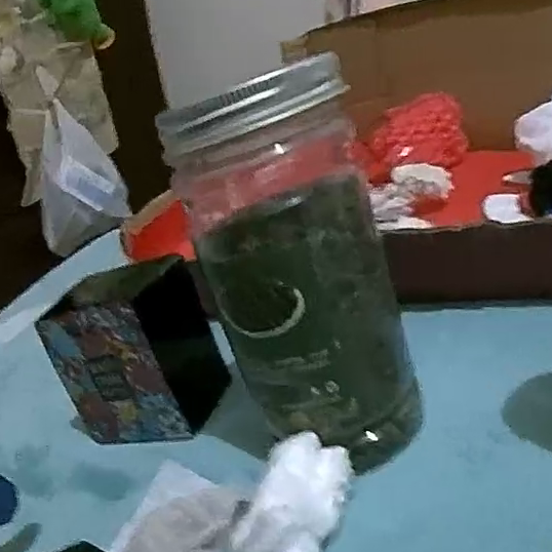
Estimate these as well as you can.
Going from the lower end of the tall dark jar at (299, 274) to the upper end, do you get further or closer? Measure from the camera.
closer
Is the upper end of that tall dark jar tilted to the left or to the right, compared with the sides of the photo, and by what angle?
left by 16 degrees
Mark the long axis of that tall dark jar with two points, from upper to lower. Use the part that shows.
(250, 73) and (365, 473)
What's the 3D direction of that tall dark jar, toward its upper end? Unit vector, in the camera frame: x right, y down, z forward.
(-0.30, -0.91, -0.29)
